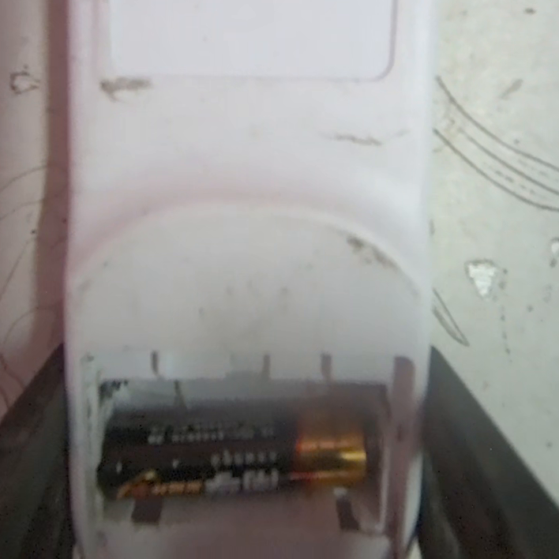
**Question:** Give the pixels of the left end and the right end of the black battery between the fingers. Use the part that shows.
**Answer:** (98, 459) and (377, 447)

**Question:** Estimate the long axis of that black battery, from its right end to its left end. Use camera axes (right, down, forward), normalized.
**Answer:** x=-1.00, y=0.04, z=-0.09

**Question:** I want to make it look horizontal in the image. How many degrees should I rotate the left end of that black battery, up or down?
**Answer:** turn it up by 2°

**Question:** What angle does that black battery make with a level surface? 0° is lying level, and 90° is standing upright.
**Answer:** 1°

